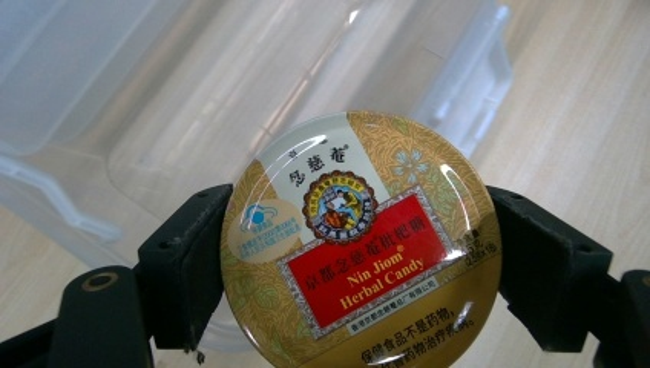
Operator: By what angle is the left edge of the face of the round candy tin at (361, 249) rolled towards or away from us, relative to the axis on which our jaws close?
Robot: away from us by 1°
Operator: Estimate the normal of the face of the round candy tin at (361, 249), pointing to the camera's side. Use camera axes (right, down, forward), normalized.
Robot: x=-0.01, y=-0.08, z=-1.00
